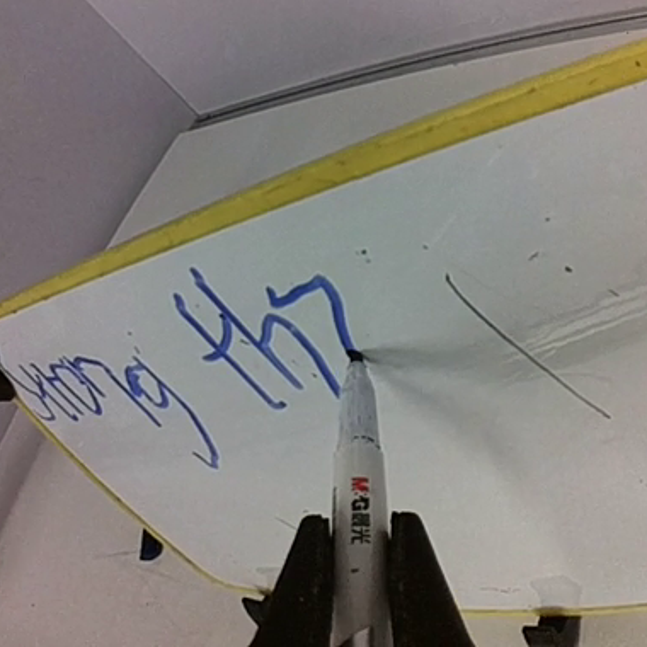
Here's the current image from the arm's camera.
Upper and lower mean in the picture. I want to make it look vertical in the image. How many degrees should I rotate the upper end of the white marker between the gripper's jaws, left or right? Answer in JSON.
{"turn": "right", "degrees": 1}

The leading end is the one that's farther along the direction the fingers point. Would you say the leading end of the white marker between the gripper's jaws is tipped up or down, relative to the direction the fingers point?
down

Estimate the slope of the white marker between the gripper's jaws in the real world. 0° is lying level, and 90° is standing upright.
24°

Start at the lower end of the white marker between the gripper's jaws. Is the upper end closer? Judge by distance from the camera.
nope

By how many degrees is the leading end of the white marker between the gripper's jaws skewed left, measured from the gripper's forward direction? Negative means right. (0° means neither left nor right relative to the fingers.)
1

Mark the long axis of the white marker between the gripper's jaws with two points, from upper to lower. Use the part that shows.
column 357, row 351 and column 362, row 646

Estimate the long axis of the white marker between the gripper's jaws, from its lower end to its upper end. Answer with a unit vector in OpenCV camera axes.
(0.05, -0.42, 0.91)

